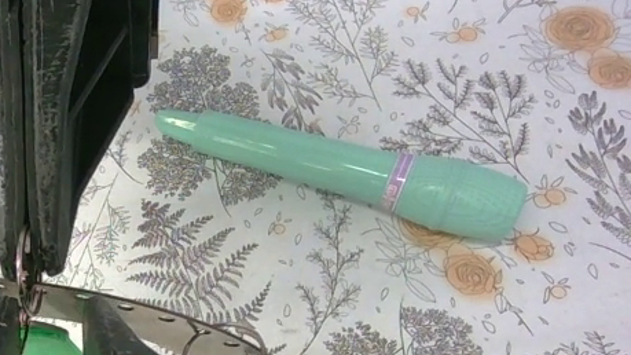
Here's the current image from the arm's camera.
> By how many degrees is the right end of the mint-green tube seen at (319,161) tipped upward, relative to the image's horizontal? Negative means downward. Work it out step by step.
Ends: right (518,216); left (156,117)
Result: -15
